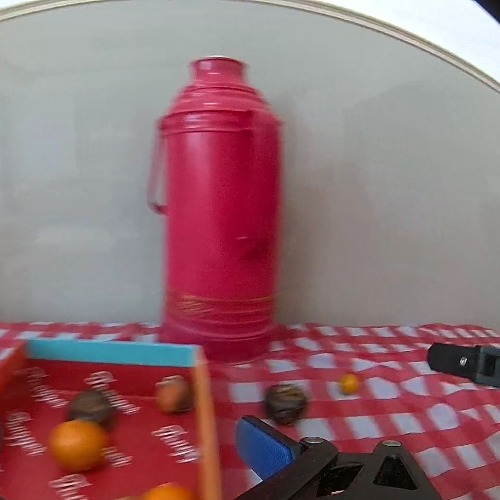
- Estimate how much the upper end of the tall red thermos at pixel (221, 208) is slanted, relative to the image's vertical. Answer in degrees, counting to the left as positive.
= 1
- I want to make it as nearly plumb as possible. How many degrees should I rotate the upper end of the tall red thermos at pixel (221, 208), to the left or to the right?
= Turn it 2 degrees right.
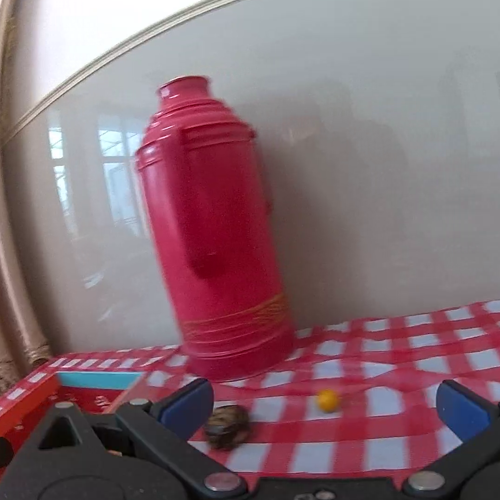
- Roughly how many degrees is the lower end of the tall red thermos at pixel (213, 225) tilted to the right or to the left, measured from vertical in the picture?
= 12 degrees right.
